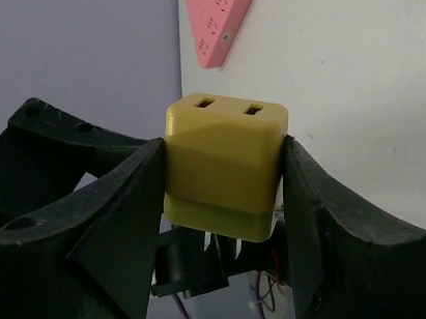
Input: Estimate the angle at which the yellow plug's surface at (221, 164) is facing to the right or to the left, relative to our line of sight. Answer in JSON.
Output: {"direction": "left", "degrees": 14}
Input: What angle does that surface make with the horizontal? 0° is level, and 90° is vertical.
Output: 50°
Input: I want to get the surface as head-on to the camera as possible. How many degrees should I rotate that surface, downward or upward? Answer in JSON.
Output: {"turn": "up", "degrees": 19}
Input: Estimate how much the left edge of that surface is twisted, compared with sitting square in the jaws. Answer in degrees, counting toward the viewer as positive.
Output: -11
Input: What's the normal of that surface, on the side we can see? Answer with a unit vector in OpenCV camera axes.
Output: [-0.26, 0.30, -0.92]
